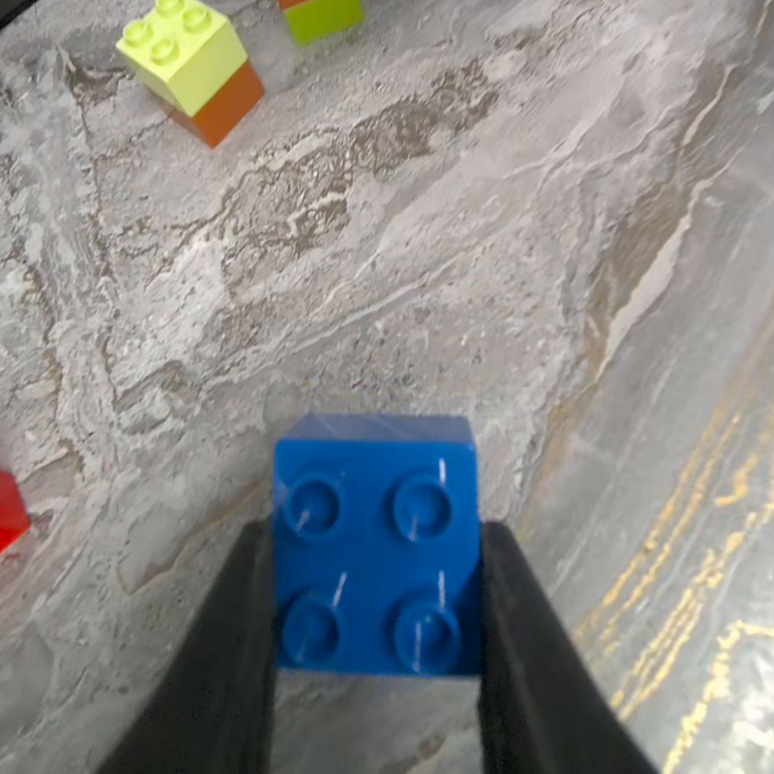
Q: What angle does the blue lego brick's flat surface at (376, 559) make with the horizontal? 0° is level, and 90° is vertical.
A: 20°
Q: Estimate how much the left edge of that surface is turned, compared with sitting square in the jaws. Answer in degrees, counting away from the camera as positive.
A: 5
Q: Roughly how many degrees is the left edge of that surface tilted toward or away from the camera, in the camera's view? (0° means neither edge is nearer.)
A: 6° away from the camera
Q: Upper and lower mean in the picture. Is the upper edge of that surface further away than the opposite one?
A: No
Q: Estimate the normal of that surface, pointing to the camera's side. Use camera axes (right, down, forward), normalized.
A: [-0.08, 0.10, -0.99]
